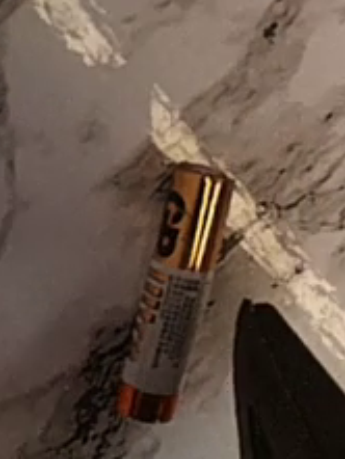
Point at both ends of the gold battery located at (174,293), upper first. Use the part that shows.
(205,166) and (140,420)
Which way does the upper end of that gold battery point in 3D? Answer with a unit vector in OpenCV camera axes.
x=0.22, y=-0.97, z=-0.14
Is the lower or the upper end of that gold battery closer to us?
the upper end
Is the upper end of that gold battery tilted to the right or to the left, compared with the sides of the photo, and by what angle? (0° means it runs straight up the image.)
to the right by 14 degrees
